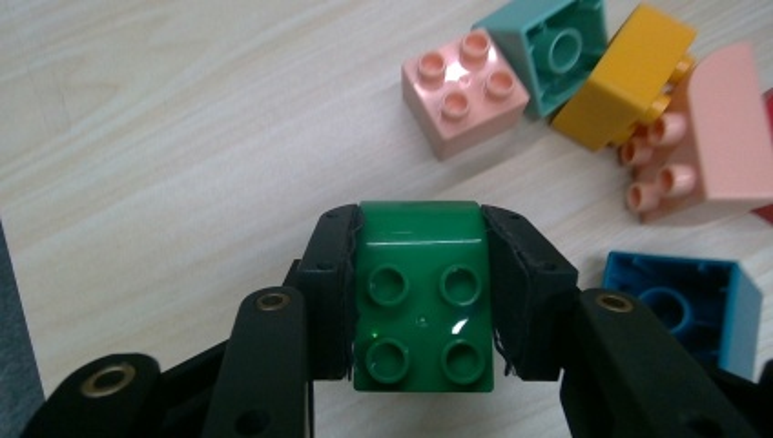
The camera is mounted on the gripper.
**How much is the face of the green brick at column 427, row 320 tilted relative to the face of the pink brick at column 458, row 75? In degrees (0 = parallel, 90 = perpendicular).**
5 degrees.

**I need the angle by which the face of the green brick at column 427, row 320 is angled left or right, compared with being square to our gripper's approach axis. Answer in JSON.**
{"direction": "left", "degrees": 1}

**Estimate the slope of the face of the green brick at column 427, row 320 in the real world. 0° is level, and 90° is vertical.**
8 degrees.

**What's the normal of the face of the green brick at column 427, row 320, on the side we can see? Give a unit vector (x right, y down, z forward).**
[-0.02, -0.11, -0.99]

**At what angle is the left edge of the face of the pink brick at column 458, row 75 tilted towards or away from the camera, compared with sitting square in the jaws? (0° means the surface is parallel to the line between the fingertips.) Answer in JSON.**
{"direction": "away", "degrees": 4}

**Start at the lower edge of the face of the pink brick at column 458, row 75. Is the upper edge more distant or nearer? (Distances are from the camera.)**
More distant.

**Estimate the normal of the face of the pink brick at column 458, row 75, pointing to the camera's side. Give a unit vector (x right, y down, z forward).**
[-0.07, -0.18, -0.98]

